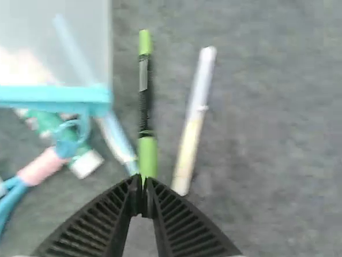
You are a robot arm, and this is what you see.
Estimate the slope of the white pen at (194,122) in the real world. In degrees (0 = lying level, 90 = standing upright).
2 degrees.
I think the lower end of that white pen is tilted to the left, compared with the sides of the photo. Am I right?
Yes.
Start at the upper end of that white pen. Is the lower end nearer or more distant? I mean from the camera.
Nearer.
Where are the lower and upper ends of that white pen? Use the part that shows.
(178,194) and (210,46)
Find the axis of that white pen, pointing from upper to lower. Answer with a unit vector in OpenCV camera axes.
x=-0.22, y=0.90, z=-0.38
